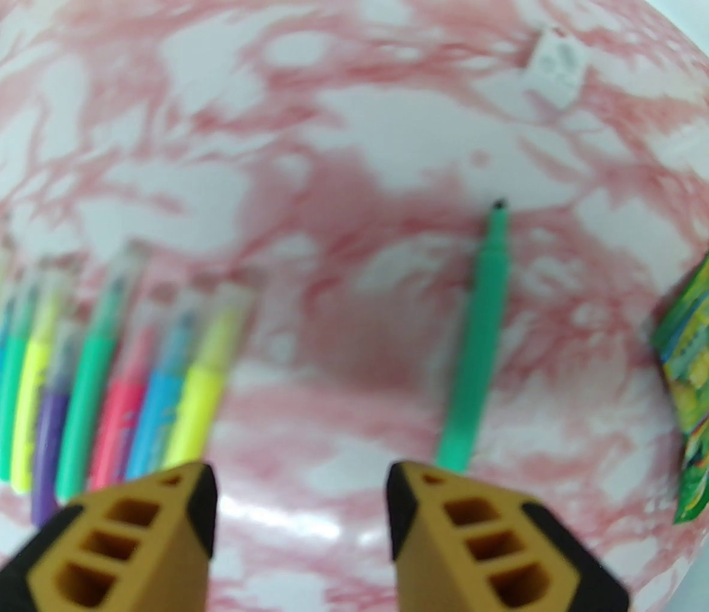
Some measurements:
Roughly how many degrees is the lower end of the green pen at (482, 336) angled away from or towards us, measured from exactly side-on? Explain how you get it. Ends: lower (450, 470); upper (498, 199)
Axis, upper to lower (right, down, forward): (-0.18, 0.98, -0.04)
Result: towards by 1 degree
